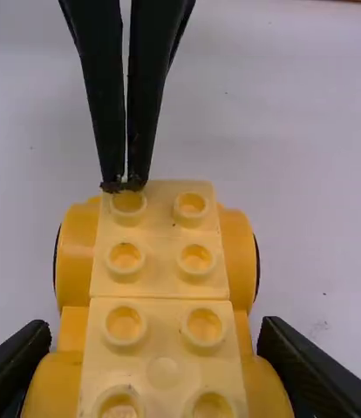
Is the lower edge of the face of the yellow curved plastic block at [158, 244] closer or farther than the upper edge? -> closer
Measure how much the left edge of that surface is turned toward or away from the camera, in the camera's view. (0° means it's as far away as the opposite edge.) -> 2° toward
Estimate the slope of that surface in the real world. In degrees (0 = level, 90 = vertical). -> 9°
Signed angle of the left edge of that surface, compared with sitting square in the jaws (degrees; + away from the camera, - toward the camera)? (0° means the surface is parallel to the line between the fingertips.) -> -2
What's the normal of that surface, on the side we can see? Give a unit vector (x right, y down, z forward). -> [0.09, -0.53, -0.84]
